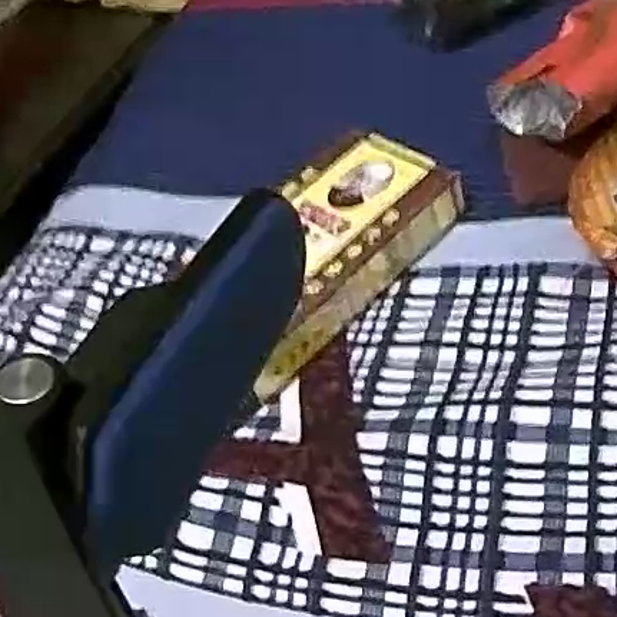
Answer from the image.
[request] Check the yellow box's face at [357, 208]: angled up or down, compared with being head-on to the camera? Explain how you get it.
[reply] Normal (right, down, forward): [-0.25, -0.65, -0.72]
Result: Up
